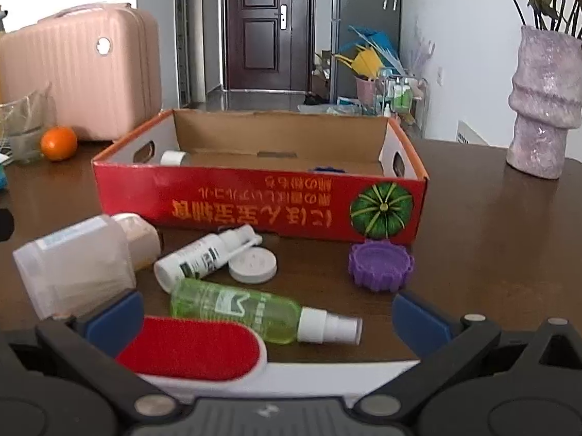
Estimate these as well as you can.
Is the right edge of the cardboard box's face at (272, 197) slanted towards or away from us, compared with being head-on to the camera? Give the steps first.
Normal (right, down, forward): x=-0.09, y=0.51, z=-0.85
Result: towards

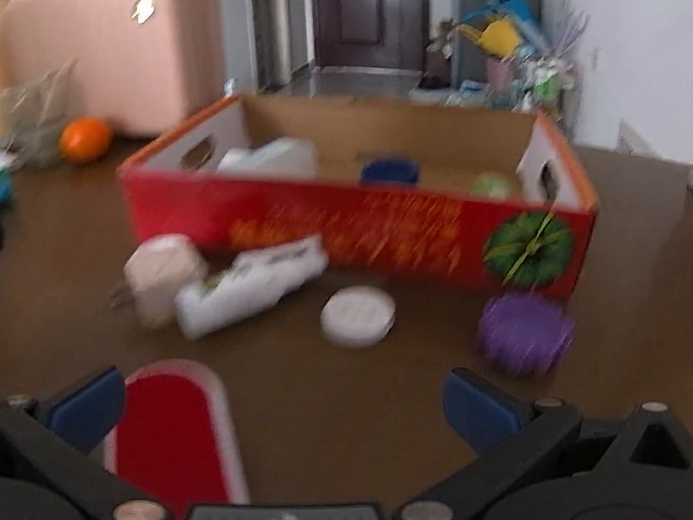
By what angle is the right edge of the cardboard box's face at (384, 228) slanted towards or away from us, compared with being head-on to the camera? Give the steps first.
Normal (right, down, forward): x=-0.20, y=0.56, z=-0.81
Result: 9° towards

